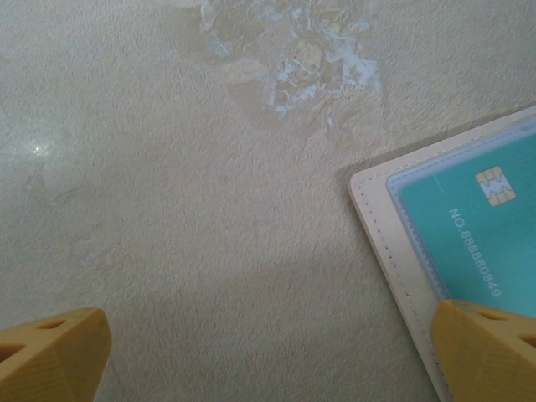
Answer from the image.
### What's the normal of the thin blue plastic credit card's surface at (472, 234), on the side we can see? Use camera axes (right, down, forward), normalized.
(-0.11, -0.20, -0.97)

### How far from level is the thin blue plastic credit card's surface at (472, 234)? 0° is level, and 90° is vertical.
4 degrees

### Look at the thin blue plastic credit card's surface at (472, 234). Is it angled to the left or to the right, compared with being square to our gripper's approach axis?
left

